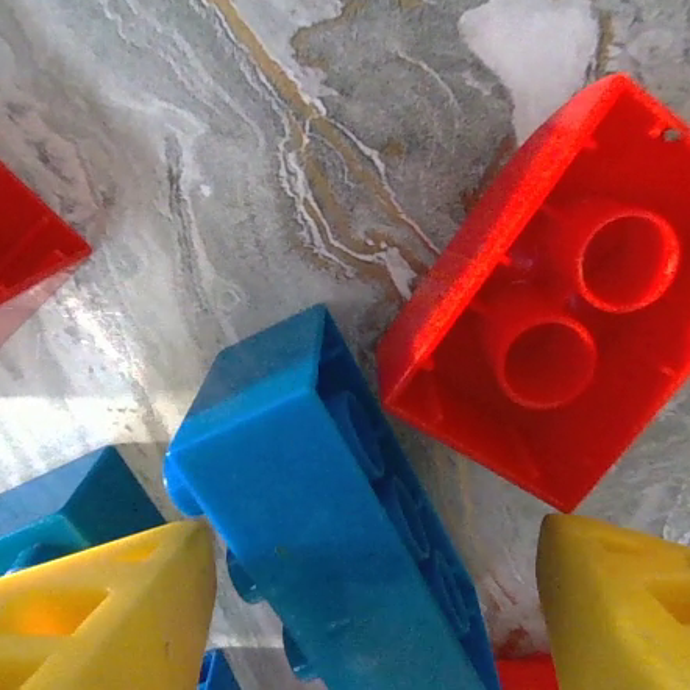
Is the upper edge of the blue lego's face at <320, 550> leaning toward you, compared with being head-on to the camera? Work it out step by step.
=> Normal (right, down, forward): x=0.02, y=0.32, z=-0.95
Result: Yes
